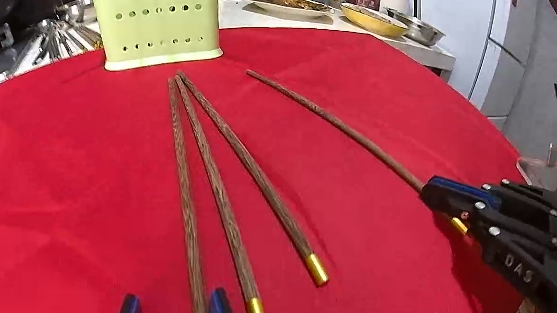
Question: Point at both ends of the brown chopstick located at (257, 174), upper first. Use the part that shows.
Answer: (178, 71) and (324, 284)

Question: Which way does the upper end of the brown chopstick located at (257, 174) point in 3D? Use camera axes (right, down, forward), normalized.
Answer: [-0.49, -0.60, 0.63]

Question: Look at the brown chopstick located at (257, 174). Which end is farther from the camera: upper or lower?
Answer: upper

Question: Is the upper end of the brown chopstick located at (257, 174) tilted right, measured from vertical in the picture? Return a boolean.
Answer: false

